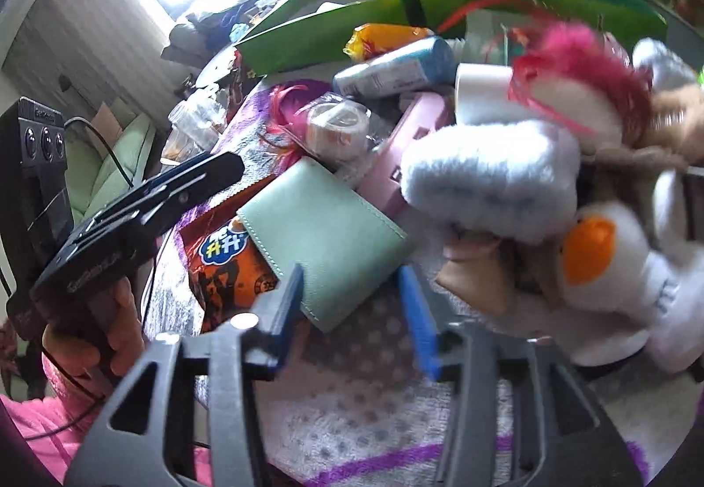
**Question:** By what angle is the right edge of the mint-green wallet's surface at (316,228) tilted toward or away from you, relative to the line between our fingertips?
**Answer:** 15° toward me

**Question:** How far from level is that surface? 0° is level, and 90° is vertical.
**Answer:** 8°

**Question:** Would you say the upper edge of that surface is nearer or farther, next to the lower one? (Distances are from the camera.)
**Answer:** Farther

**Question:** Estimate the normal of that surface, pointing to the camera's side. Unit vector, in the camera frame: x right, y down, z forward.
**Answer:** x=-0.26, y=-0.43, z=-0.86

